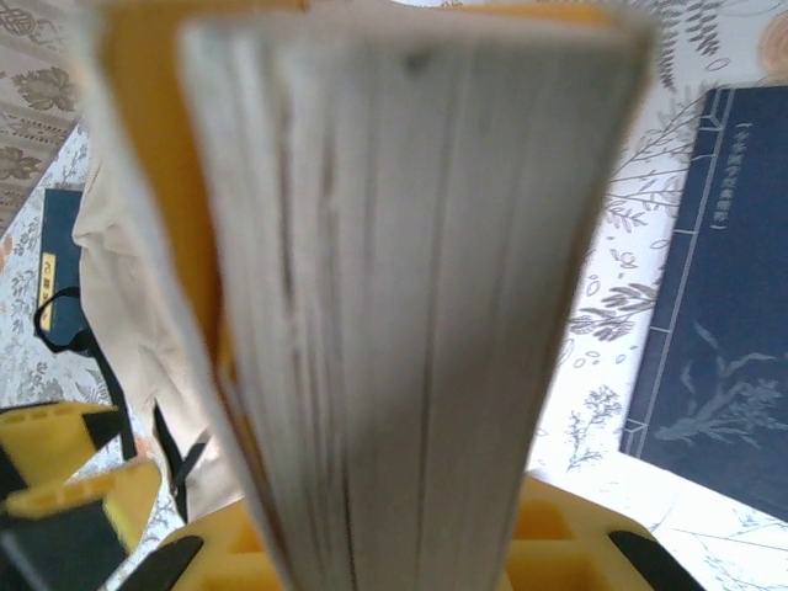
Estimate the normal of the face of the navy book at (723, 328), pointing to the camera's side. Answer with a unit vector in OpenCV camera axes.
x=-0.69, y=-0.03, z=-0.72
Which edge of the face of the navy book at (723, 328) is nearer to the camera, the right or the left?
the right edge
